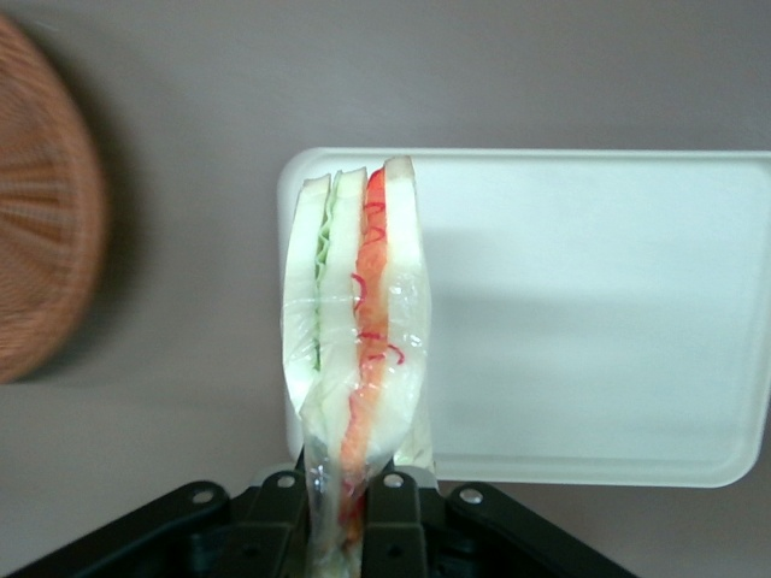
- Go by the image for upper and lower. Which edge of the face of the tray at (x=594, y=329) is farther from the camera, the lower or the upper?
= lower
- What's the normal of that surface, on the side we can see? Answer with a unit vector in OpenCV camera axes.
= x=-0.05, y=0.18, z=-0.98
